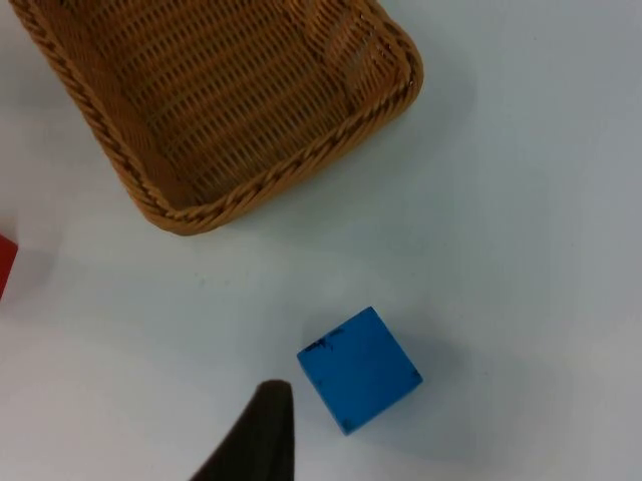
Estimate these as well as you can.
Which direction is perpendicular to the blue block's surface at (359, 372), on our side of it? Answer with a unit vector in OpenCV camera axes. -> [-0.03, -0.33, -0.94]
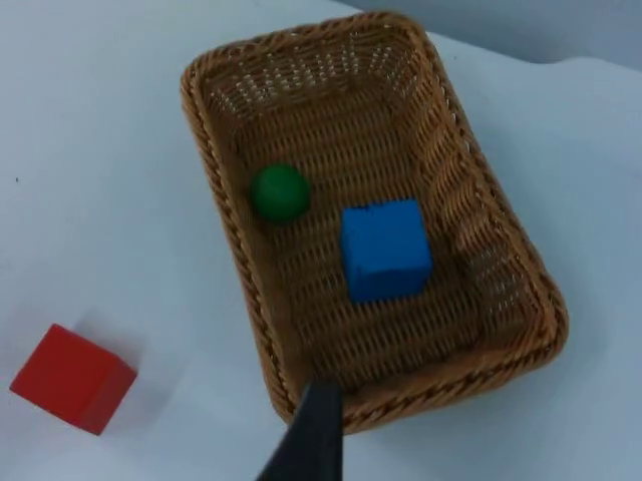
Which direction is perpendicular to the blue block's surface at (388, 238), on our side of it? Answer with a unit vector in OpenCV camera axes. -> [0.02, -0.43, -0.90]
